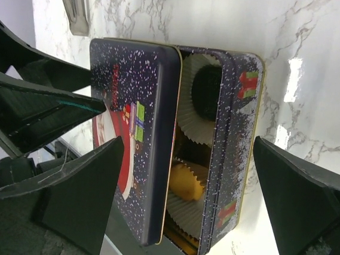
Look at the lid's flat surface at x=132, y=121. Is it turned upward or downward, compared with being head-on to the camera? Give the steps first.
Normal (right, down, forward): (-0.82, 0.10, -0.56)
Result: downward

